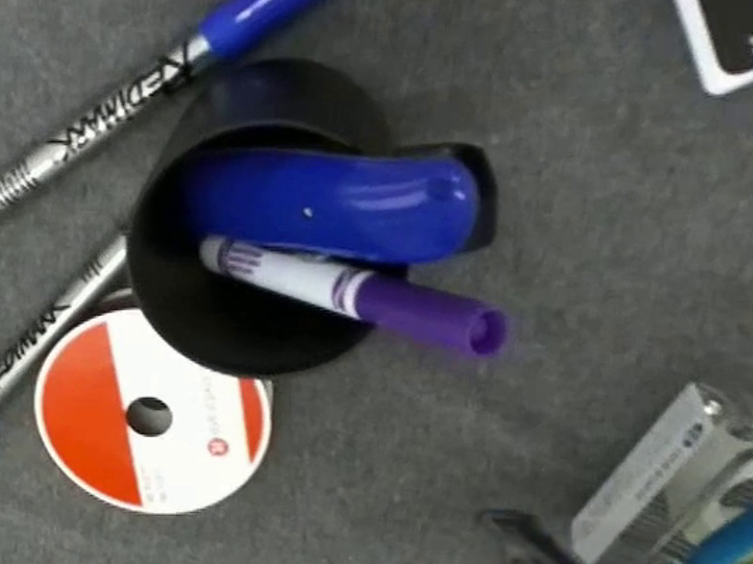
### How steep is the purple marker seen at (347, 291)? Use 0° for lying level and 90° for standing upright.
51 degrees

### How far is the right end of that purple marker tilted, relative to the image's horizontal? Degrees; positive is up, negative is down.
-16

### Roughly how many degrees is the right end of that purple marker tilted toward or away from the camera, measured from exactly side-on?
50 degrees toward

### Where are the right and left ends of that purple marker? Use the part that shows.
(506, 338) and (200, 249)

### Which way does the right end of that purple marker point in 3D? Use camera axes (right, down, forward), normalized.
(0.64, 0.20, -0.74)

